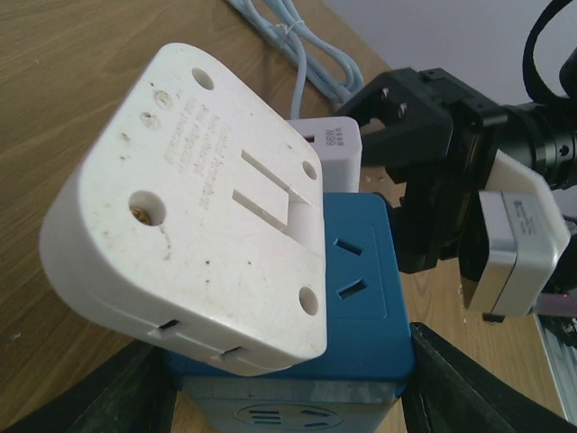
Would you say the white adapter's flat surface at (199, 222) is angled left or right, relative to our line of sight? right
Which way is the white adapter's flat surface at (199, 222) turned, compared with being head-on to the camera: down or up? up
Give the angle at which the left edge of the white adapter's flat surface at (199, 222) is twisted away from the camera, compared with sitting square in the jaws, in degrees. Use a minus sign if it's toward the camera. -47
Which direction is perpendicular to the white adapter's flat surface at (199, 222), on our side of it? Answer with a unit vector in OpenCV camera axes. [0.73, -0.41, -0.55]
